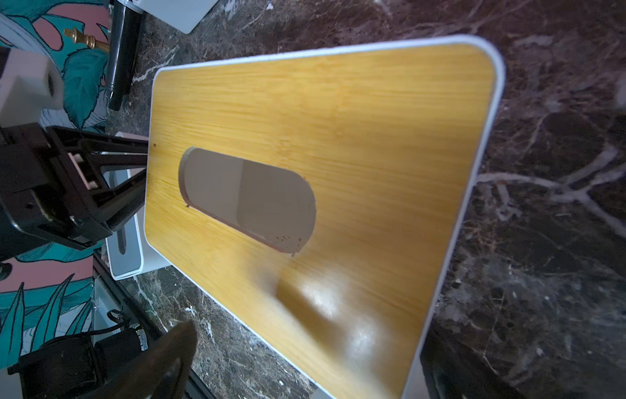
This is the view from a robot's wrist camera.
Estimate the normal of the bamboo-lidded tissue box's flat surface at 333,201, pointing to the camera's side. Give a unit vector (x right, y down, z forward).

x=-0.51, y=0.00, z=-0.86

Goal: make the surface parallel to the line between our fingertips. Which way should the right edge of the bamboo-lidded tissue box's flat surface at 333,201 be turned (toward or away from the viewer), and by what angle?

Turn it 33° away from the viewer.

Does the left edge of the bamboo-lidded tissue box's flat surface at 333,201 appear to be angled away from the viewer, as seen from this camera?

Yep.

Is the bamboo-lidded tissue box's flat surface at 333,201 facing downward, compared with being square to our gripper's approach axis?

Nope.

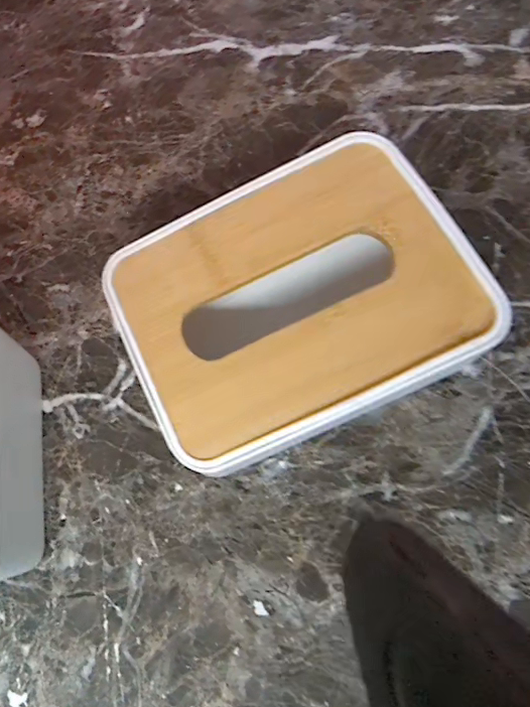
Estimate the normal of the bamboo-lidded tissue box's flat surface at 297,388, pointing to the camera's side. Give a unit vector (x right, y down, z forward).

x=0.01, y=-0.20, z=-0.98

